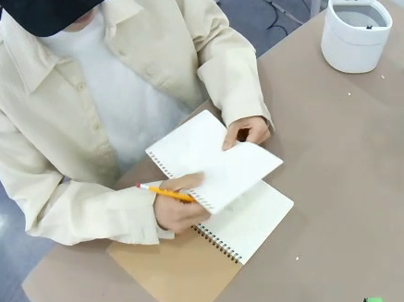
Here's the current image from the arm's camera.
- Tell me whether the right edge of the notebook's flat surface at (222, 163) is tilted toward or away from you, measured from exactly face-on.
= toward
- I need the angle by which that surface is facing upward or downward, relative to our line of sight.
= up by 38 degrees
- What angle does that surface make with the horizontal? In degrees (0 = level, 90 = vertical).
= 12 degrees
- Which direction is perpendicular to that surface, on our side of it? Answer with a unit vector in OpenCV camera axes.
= x=-0.19, y=-0.64, z=-0.74
